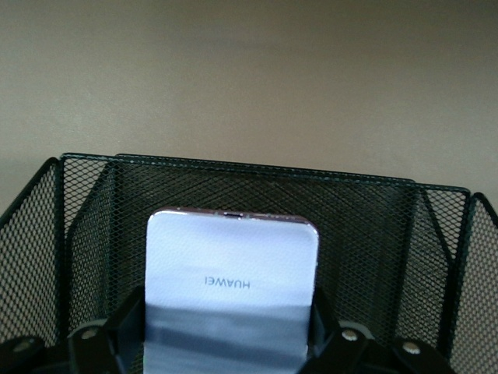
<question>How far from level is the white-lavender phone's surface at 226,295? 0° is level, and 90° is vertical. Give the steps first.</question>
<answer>Normal (right, down, forward): (-0.07, 0.07, -1.00)
Up: (0.00, 0.09, -1.00)
Result: 4 degrees</answer>
